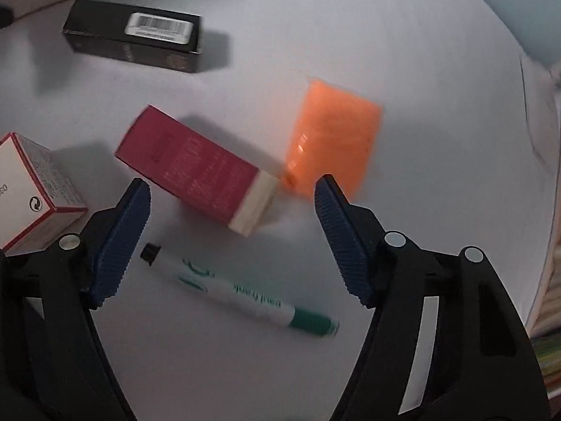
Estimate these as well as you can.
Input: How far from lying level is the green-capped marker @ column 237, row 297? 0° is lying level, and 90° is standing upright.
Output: 3 deg
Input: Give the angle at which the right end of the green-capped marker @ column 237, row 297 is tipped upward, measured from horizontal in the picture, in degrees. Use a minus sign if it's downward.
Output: -22
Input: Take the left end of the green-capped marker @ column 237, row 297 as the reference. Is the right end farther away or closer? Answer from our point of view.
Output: Farther away
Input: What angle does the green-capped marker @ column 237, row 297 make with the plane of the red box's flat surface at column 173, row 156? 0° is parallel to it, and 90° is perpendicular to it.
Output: 1 deg
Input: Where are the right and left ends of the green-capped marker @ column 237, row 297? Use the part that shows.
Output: column 337, row 329 and column 142, row 251
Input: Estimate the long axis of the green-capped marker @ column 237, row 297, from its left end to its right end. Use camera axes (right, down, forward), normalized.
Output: [0.88, 0.42, 0.23]
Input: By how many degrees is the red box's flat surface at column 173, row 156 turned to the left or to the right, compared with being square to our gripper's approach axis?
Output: 10 deg right
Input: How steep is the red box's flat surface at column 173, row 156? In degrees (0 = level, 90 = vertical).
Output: 3 deg
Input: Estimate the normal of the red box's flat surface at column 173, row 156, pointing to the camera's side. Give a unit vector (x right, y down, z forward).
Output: [0.30, -0.05, -0.95]
